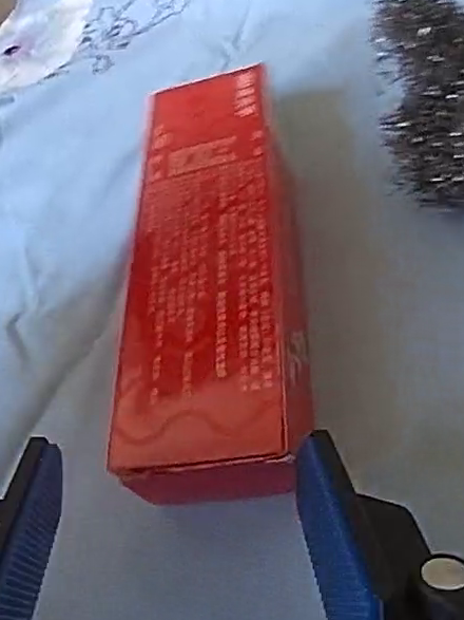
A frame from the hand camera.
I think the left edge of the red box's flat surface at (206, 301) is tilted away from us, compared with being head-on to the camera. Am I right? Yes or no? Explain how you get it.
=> Normal (right, down, forward): [-0.30, -0.55, -0.78]
Result: Yes
